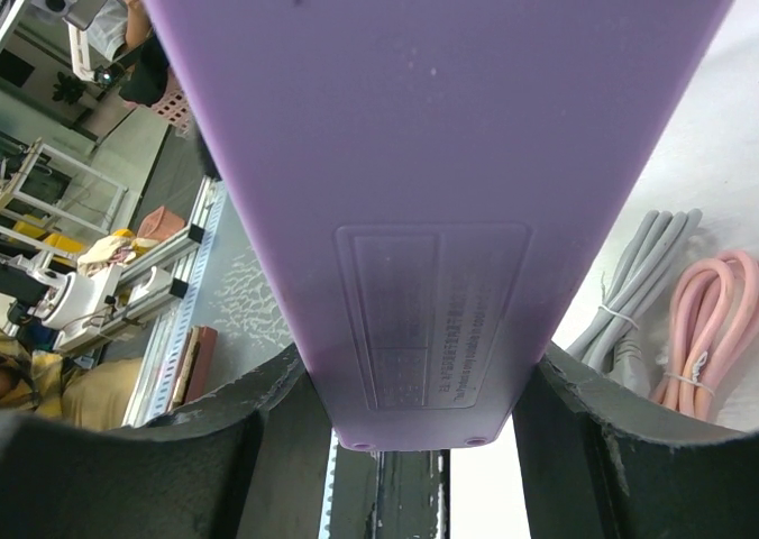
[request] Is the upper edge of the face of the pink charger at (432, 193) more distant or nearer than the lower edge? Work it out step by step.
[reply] Normal (right, down, forward): (-0.02, 0.79, -0.62)
Result: nearer
